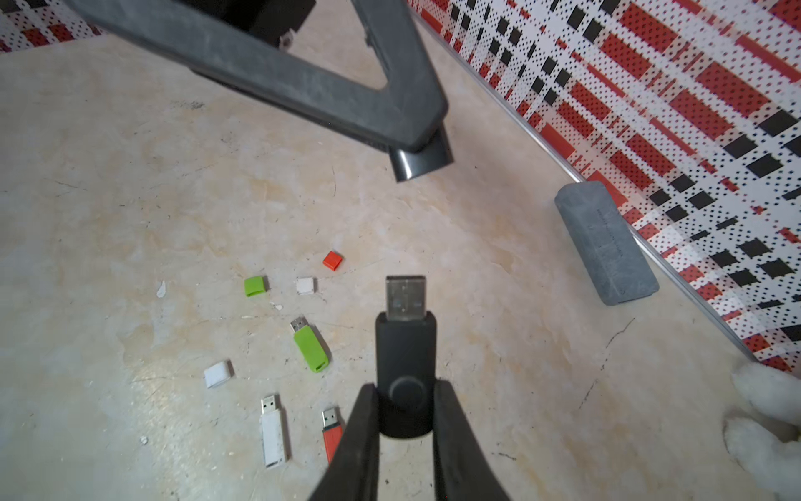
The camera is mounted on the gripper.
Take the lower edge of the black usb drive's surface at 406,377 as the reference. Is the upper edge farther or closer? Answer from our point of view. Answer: closer
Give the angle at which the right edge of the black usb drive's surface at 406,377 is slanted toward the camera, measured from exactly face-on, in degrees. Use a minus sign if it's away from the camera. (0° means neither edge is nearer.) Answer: -3
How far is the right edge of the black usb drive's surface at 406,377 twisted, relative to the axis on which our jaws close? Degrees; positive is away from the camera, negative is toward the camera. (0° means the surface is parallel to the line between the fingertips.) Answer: 3
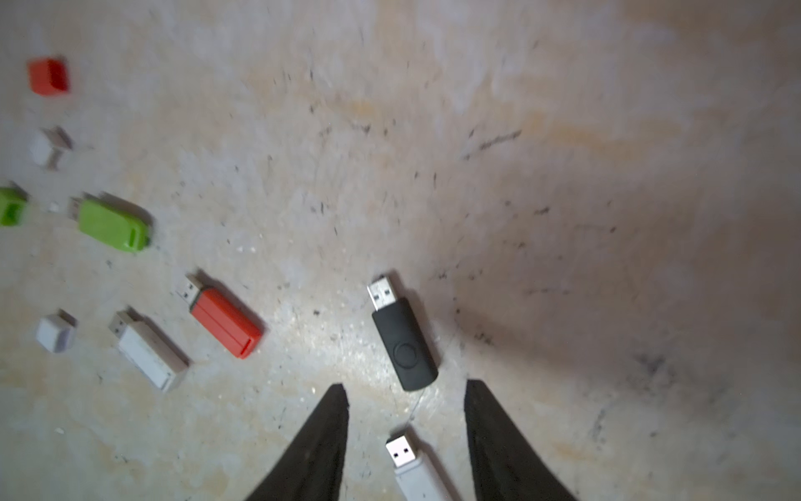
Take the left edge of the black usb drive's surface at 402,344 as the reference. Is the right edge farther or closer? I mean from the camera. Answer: closer
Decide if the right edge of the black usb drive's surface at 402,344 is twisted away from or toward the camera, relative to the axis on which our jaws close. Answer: toward
